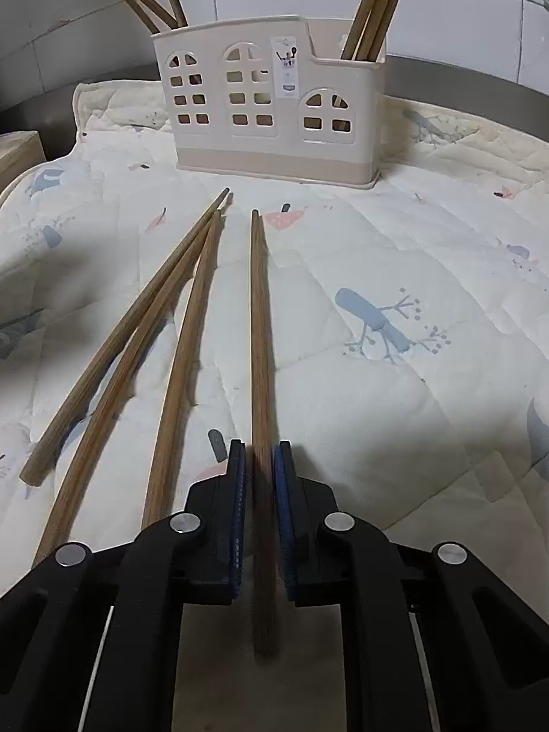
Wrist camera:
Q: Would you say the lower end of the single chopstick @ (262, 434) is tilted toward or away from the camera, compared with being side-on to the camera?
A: Toward
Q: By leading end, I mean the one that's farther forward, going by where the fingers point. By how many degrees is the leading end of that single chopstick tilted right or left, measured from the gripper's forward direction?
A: 0 deg
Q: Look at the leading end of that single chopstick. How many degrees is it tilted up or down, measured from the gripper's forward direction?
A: 34 deg up
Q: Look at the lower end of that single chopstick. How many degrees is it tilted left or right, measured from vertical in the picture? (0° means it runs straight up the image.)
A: 1 deg right
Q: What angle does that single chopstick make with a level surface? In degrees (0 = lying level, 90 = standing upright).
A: 1 deg
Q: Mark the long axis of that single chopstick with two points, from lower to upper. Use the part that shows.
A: (264, 656) and (258, 210)
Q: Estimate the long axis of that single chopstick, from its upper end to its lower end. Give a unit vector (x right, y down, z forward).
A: [0.04, 0.76, -0.65]
